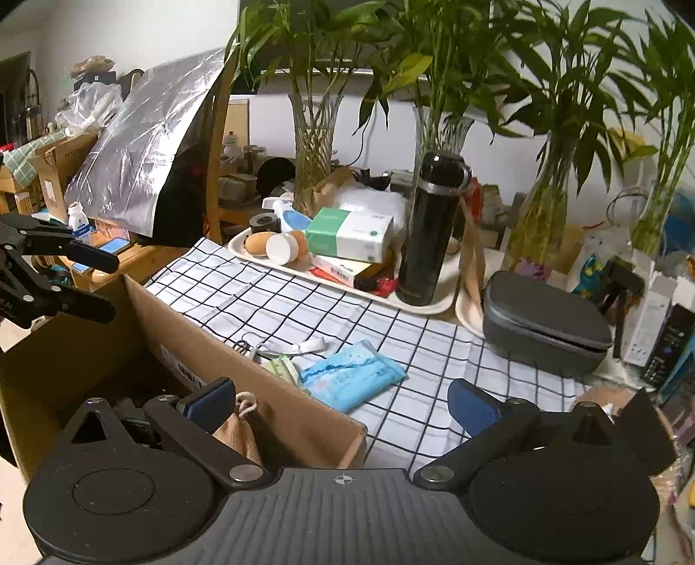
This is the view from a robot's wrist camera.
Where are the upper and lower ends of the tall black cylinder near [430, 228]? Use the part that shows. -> [446, 152] and [411, 304]
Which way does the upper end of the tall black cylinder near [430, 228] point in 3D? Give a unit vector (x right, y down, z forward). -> x=0.09, y=-0.81, z=-0.57
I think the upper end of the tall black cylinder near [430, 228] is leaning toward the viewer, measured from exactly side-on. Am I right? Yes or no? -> Yes
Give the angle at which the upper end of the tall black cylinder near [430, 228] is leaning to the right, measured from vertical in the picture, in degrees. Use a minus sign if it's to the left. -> 13
